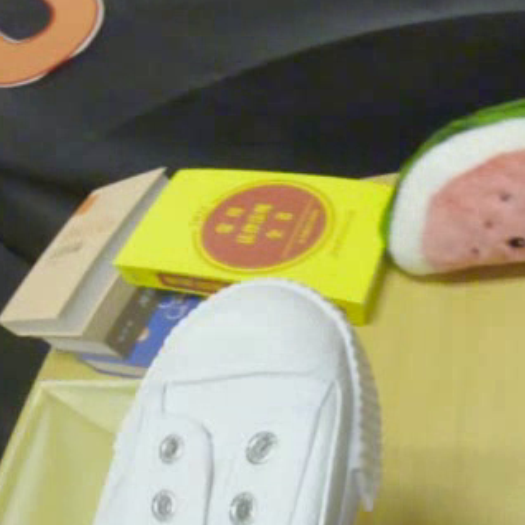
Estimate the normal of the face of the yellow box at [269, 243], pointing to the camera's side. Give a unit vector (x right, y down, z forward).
x=-0.23, y=-0.63, z=-0.75
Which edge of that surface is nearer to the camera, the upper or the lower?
lower
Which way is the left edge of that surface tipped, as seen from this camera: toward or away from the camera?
away
